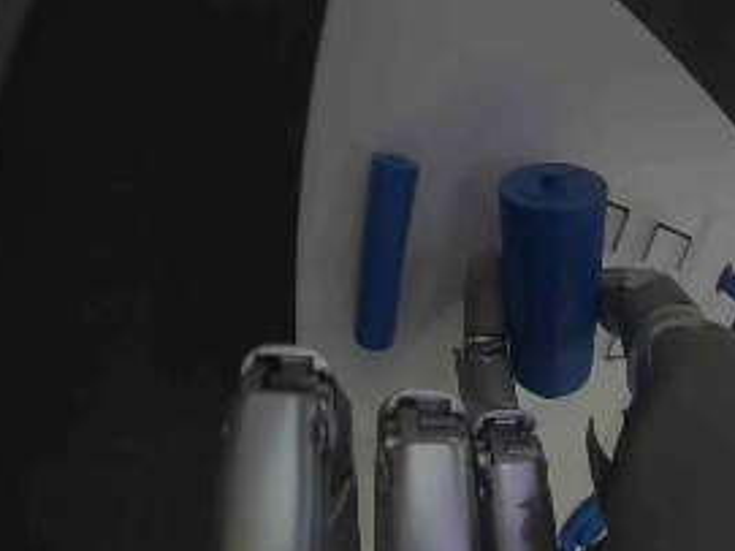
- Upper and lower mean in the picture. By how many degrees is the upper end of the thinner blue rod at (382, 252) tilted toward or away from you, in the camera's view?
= Toward me by 20°
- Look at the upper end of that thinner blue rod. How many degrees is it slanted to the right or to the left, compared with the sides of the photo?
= To the right by 7°
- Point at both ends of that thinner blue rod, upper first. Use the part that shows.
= (396, 155) and (372, 349)
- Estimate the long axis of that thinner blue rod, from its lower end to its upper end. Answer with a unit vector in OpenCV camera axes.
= [0.10, -0.92, -0.38]
